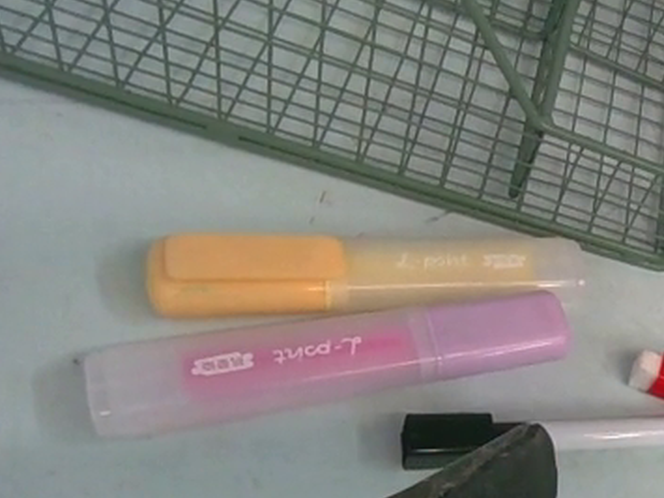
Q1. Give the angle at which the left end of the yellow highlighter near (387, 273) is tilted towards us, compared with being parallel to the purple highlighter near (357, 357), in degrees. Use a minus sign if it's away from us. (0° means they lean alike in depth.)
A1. 3

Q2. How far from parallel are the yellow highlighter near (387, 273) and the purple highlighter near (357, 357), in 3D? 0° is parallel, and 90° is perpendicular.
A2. 6 degrees

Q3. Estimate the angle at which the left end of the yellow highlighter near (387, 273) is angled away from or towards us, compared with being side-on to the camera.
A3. 11 degrees towards

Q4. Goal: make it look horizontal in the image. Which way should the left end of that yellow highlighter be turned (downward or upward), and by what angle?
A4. turn it 2 degrees up

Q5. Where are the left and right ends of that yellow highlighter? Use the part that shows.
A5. (146, 282) and (584, 265)

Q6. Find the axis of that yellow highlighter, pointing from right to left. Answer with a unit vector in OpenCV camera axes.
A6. [-0.99, 0.05, -0.14]

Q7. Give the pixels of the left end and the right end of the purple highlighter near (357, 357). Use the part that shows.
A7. (88, 402) and (567, 321)

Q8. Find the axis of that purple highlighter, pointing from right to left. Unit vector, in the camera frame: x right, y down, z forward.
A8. [-0.99, 0.14, -0.09]

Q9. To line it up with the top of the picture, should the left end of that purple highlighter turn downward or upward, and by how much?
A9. turn it 10 degrees up

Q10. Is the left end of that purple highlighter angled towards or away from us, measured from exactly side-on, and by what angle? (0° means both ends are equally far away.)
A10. 6 degrees towards

